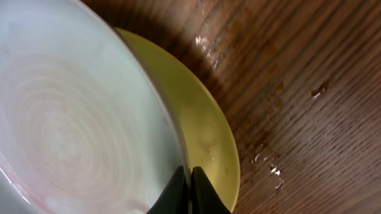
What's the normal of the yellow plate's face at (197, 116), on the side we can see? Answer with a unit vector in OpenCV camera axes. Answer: [-0.10, 0.28, -0.95]
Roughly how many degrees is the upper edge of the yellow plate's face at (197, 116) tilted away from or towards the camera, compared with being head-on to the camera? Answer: 19 deg towards the camera
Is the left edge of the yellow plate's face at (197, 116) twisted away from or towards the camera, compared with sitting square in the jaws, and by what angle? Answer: 6 deg away from the camera
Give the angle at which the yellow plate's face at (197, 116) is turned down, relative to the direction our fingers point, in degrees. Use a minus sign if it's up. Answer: -8
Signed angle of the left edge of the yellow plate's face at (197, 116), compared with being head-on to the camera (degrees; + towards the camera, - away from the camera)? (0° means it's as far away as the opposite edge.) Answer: -4
